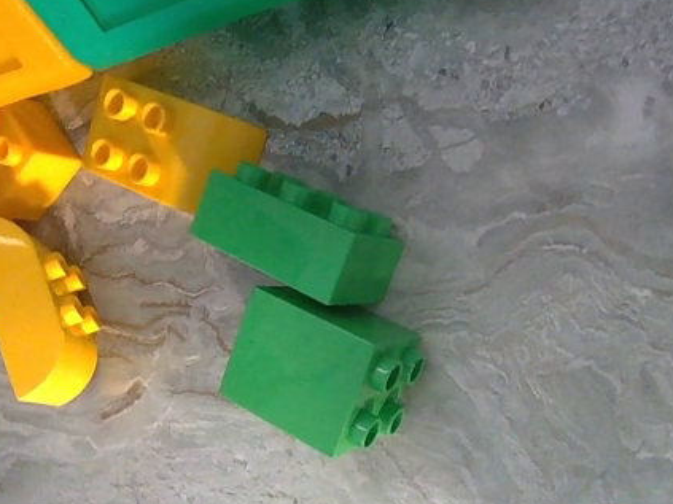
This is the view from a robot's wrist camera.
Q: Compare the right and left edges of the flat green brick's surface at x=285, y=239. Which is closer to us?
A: Right
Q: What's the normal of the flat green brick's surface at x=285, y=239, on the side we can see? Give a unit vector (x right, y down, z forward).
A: [-0.49, -0.05, -0.87]
